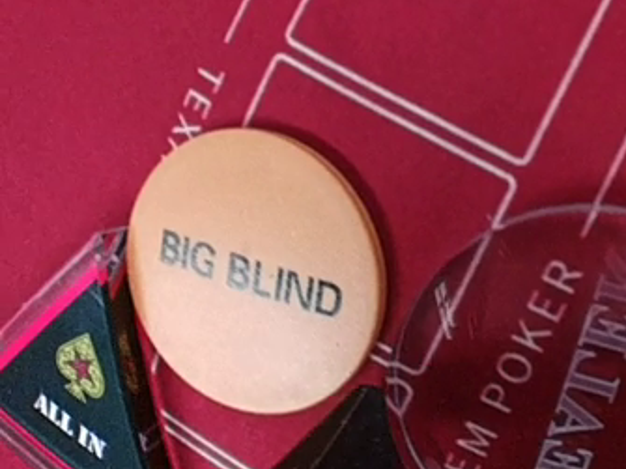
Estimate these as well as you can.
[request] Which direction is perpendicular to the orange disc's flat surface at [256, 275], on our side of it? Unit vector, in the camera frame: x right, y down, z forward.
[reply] x=-0.35, y=0.10, z=-0.93
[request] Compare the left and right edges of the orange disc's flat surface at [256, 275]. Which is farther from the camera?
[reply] left
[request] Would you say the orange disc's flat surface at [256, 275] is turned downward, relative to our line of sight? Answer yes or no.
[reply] yes
